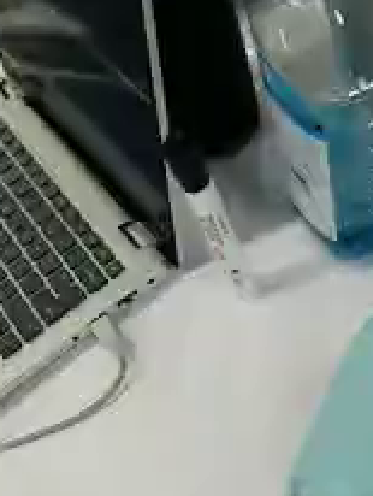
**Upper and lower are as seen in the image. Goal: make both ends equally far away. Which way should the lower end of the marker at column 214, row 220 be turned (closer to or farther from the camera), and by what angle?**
turn it 41 degrees closer to the camera

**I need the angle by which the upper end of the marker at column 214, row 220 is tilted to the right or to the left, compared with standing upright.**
2 degrees to the left

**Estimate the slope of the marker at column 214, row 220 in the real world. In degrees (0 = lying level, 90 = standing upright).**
87 degrees

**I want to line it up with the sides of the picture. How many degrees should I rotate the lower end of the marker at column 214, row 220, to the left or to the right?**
turn it 26 degrees to the left

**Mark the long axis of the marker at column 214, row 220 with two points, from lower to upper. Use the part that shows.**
column 251, row 297 and column 173, row 135

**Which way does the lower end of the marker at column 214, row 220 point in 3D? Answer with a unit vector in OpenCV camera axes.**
[0.37, 0.65, 0.66]

